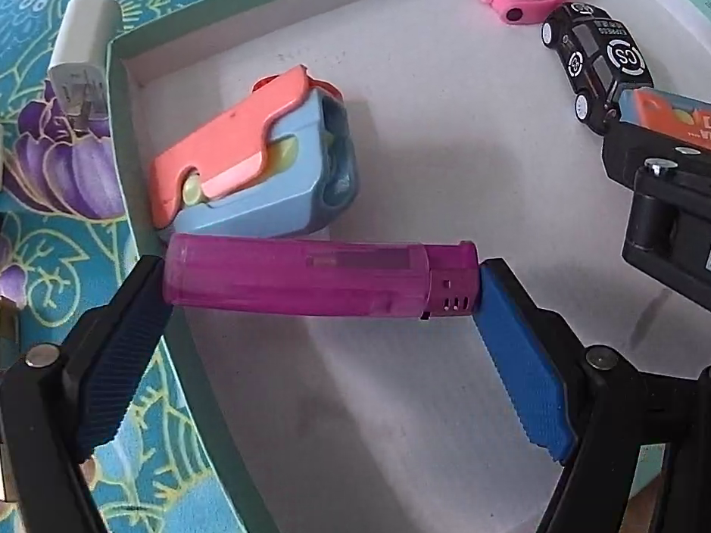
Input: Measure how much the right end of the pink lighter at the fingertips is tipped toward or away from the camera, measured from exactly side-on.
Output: away by 1°
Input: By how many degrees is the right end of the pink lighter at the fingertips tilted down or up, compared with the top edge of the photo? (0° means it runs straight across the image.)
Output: down by 3°
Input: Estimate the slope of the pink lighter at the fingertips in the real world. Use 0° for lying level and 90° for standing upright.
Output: 6°
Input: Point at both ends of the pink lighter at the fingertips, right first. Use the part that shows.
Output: x=479, y=283 and x=164, y=266
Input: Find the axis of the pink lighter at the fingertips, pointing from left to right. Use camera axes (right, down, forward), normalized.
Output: [0.99, 0.05, 0.09]
